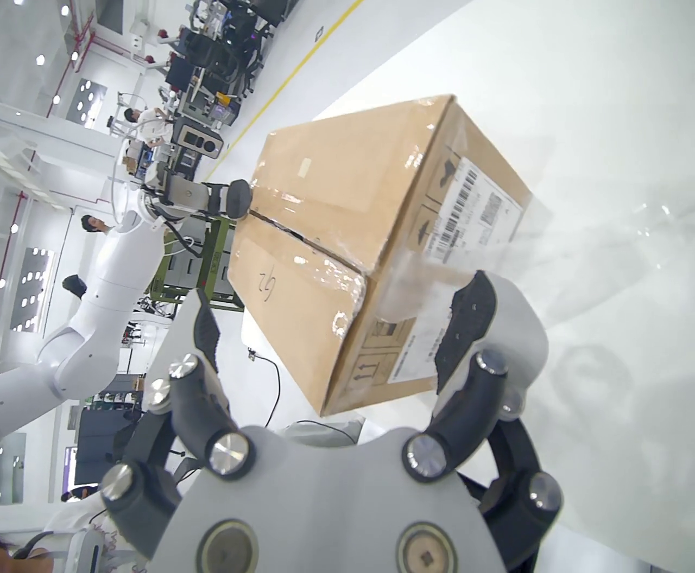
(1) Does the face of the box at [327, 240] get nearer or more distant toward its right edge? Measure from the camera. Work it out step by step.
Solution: Normal (right, down, forward): (-0.74, -0.12, -0.66)
Result: Nearer.
